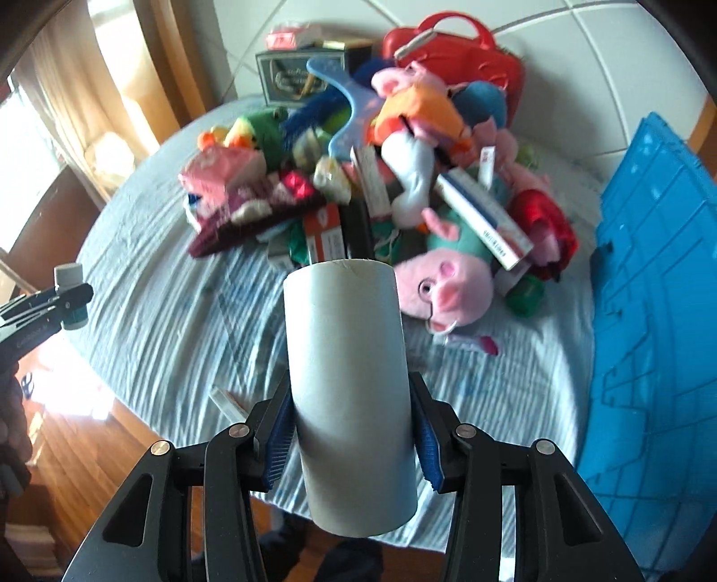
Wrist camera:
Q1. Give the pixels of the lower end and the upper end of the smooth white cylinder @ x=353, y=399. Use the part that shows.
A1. x=366, y=536 and x=341, y=259

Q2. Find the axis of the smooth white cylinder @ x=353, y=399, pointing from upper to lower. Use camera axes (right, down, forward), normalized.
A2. (0.09, 0.96, -0.26)

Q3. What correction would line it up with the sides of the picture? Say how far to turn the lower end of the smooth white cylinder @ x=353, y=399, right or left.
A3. Turn it left by 5°

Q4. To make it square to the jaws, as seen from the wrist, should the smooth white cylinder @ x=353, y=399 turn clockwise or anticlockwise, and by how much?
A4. Turn it clockwise by 6°

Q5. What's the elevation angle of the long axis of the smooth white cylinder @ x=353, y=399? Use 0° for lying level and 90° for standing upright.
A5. 13°

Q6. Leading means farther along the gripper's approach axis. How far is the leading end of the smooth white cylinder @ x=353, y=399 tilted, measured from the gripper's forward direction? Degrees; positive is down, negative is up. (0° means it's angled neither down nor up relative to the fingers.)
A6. -63

